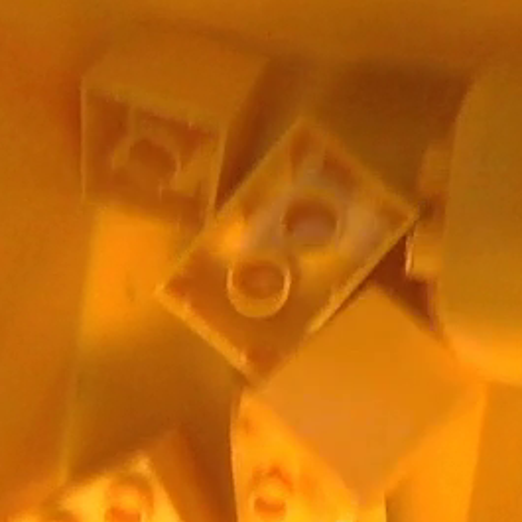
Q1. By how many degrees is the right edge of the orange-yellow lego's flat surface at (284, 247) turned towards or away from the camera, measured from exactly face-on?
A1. Towards the camera by 3°.

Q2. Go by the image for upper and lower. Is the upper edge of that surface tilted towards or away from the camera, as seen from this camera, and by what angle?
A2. Away from the camera by 4°.

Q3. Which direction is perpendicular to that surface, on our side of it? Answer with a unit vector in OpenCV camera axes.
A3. (-0.08, -0.05, -1.00)

